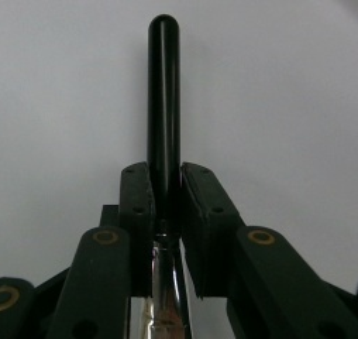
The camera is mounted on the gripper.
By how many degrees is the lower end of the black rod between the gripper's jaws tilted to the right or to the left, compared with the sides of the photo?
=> right by 1 degree
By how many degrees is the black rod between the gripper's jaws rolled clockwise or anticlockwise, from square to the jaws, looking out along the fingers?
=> anticlockwise by 1 degree
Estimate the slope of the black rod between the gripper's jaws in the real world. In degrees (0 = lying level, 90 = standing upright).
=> 8 degrees
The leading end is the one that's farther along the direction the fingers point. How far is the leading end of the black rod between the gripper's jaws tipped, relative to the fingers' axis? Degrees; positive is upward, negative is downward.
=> 72
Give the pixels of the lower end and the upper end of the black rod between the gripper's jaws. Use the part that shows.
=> (164, 232) and (162, 14)
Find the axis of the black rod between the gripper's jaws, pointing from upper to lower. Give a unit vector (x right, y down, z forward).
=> [0.01, 1.00, 0.00]
